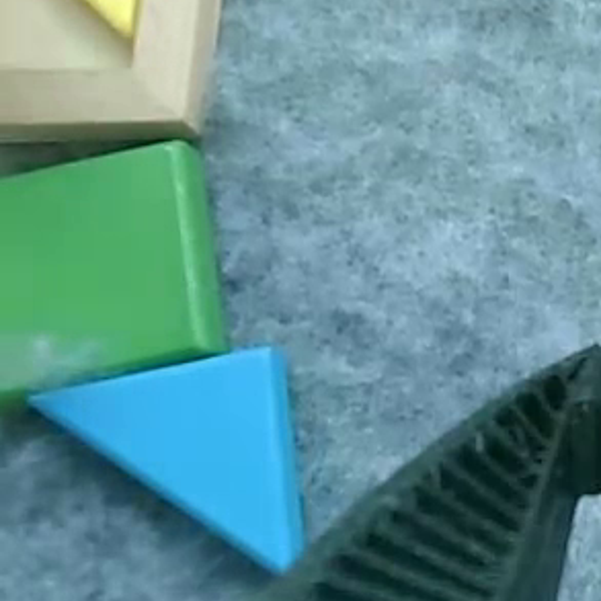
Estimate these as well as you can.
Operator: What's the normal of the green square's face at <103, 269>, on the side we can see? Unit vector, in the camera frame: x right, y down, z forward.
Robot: [-0.32, -0.19, -0.93]
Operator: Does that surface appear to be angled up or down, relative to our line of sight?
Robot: up
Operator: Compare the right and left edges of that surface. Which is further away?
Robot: the left edge
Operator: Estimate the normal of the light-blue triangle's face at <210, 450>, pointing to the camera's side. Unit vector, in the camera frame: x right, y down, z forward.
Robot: [-0.29, -0.17, -0.94]
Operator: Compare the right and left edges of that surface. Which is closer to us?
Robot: the right edge
